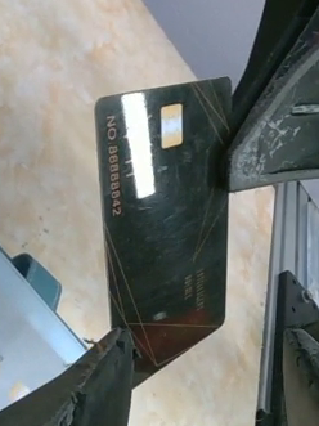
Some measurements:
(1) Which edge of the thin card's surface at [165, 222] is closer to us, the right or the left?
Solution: the left edge
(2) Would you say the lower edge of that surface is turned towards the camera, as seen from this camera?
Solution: no
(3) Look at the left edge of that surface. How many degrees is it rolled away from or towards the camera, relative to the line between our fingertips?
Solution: towards the camera by 49 degrees
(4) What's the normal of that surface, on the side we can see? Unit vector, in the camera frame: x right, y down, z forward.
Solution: x=0.70, y=0.20, z=-0.68
